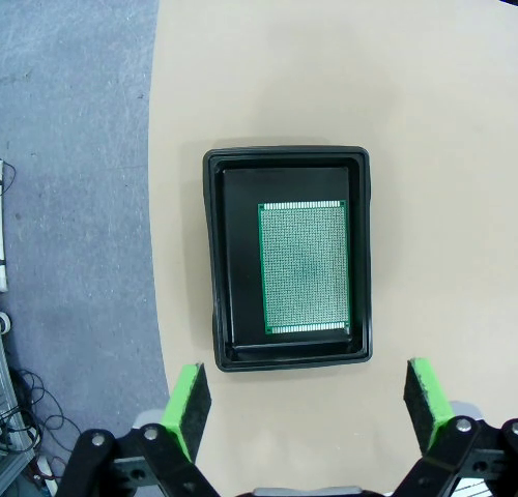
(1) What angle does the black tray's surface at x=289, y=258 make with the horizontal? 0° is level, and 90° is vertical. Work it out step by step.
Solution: Normal (right, down, forward): [-0.01, 0.08, -1.00]
Up: [0.00, 0.07, -1.00]
Result: 1 degree.
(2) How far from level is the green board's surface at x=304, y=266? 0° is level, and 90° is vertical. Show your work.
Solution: Normal (right, down, forward): [-0.01, 0.08, -1.00]
Up: [0.00, 0.07, -1.00]
Result: 1 degree.
